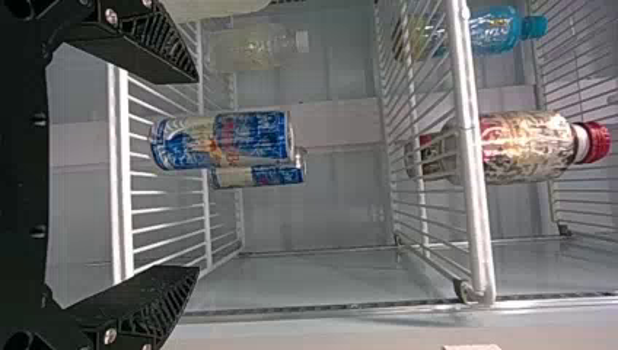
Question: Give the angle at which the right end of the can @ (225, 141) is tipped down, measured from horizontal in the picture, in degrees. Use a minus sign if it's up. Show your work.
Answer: Ends: right (293, 137); left (150, 145)
Result: -3

